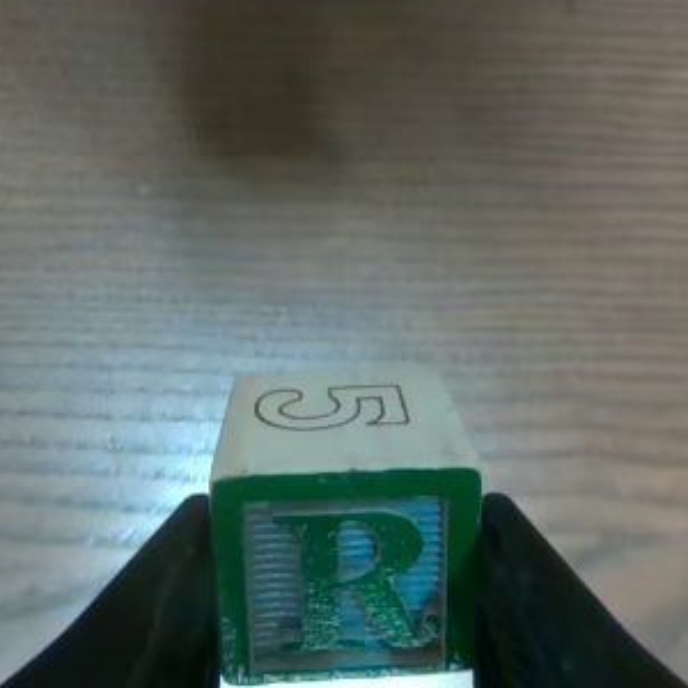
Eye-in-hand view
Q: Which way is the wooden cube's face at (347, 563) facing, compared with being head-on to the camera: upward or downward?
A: Downward.
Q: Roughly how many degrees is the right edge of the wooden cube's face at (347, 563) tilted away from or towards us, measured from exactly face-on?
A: 3° away from us.
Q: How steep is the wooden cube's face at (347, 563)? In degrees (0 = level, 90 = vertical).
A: 7°.
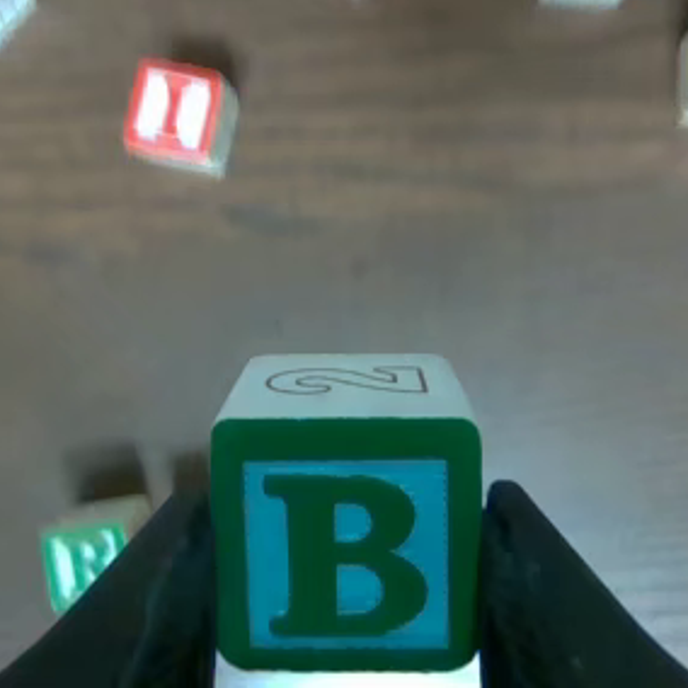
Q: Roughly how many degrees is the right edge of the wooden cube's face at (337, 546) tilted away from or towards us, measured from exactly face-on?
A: 5° towards us.
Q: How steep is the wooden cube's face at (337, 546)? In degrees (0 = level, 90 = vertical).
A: 4°.
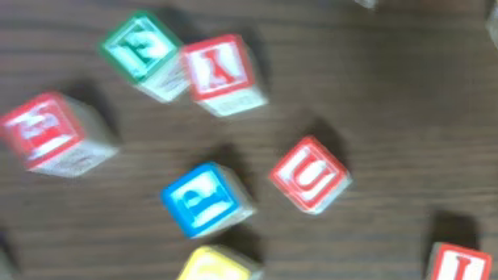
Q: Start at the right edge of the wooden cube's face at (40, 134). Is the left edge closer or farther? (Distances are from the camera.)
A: Farther.
